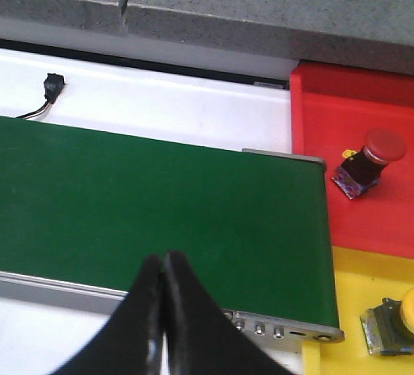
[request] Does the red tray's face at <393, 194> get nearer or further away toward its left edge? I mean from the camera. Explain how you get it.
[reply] Normal (right, down, forward): x=0.14, y=-0.55, z=-0.82
Result: nearer
